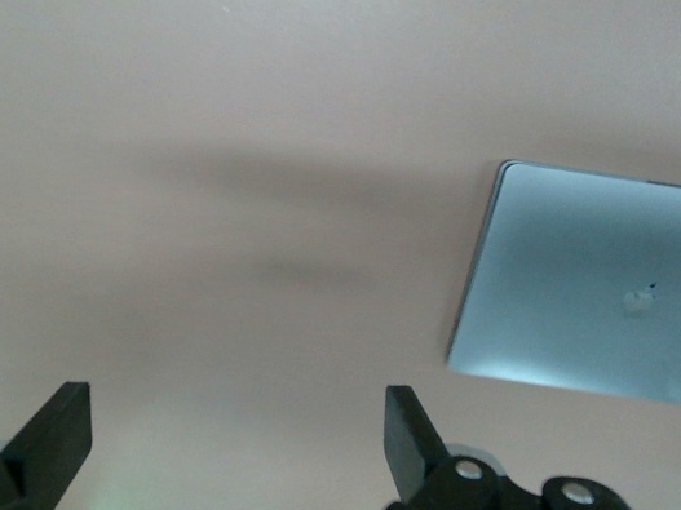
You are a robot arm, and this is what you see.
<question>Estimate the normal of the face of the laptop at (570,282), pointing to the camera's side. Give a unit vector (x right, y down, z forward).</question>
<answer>x=0.10, y=0.37, z=-0.92</answer>
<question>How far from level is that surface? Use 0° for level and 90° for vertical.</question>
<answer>0 deg</answer>
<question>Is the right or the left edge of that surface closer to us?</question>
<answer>the left edge</answer>
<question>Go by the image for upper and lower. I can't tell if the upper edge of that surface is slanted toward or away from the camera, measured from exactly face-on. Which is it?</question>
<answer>toward the camera</answer>
